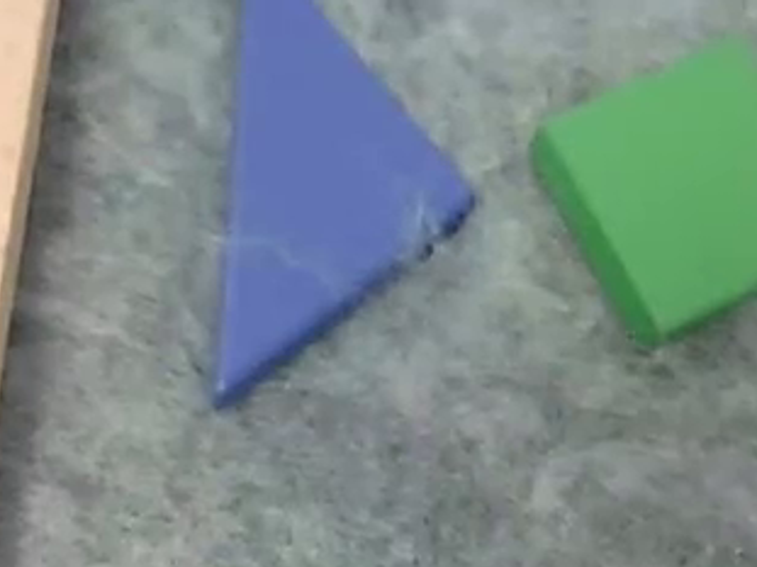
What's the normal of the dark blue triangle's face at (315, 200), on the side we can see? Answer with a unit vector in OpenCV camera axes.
(0.20, -0.38, -0.90)

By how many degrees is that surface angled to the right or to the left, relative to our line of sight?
right by 9 deg

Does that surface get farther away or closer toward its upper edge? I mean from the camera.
farther away

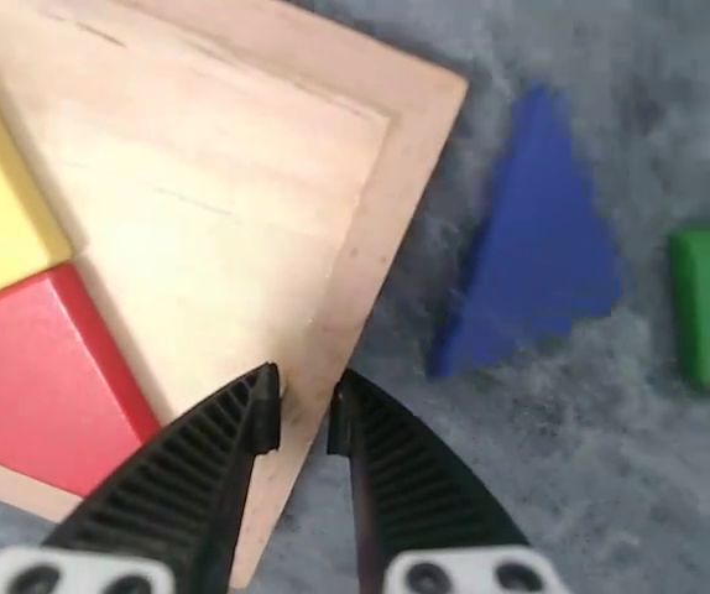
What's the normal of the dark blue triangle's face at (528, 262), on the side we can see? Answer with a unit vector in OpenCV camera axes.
(0.07, 0.30, -0.95)

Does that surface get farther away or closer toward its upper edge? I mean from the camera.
closer

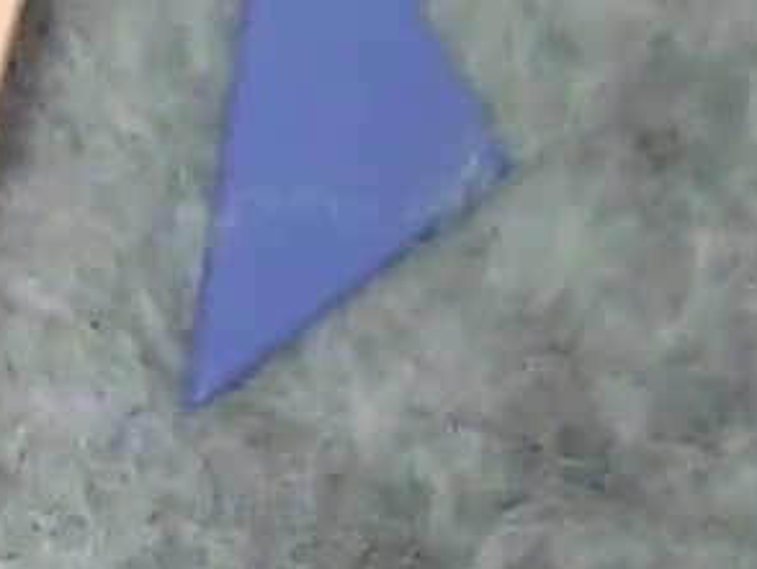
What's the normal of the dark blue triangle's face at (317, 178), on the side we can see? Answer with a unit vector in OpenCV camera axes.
(0.32, -0.12, -0.94)

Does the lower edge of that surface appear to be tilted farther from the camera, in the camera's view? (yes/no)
no

